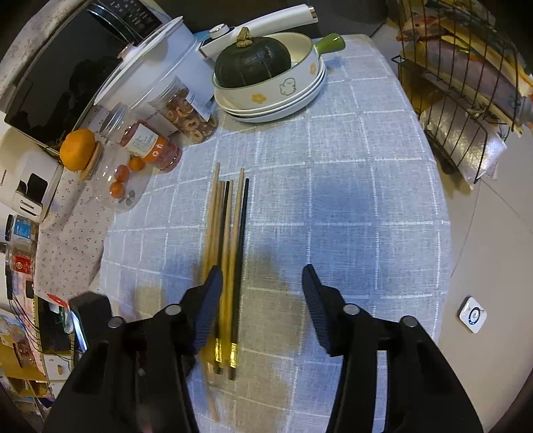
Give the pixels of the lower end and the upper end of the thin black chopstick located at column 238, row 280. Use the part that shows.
column 232, row 380 and column 247, row 178
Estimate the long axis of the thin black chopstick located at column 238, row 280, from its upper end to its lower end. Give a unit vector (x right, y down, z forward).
(-0.06, 0.96, -0.28)
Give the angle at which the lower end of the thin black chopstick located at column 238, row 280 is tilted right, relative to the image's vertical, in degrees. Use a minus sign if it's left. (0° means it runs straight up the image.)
-4
